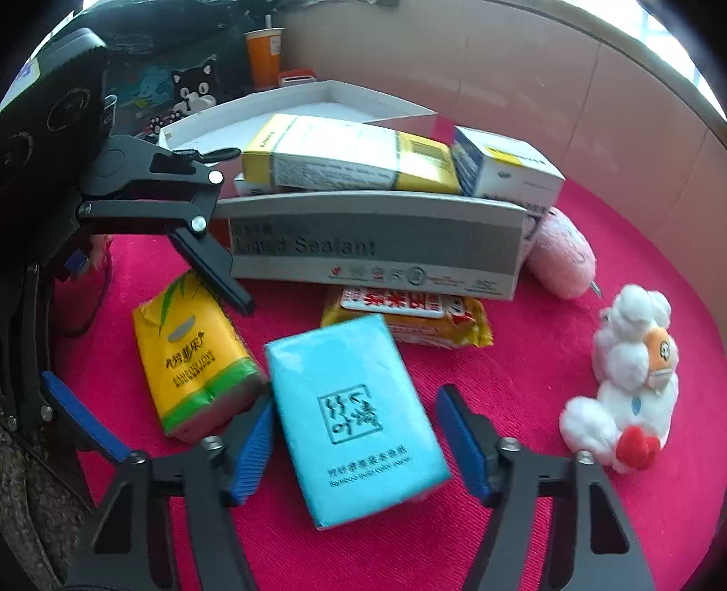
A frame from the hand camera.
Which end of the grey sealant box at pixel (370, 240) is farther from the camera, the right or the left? Left
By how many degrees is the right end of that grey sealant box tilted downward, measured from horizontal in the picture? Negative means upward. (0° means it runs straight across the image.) 3
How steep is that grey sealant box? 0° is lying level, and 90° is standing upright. 8°
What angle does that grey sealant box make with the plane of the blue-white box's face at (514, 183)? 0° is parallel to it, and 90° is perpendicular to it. 16°
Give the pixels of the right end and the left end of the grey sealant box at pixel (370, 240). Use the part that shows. (524, 256) and (215, 240)
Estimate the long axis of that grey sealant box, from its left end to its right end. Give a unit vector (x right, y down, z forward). x=0.98, y=0.08, z=-0.18
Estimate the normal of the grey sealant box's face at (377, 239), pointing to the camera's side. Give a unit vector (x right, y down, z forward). x=-0.20, y=0.39, z=-0.90
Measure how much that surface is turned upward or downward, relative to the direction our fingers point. Down by 12°
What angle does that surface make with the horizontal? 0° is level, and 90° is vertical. 62°
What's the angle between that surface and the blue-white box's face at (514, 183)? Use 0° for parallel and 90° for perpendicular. 30°
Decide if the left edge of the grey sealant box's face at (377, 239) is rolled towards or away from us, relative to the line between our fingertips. Away
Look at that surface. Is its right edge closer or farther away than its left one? Closer
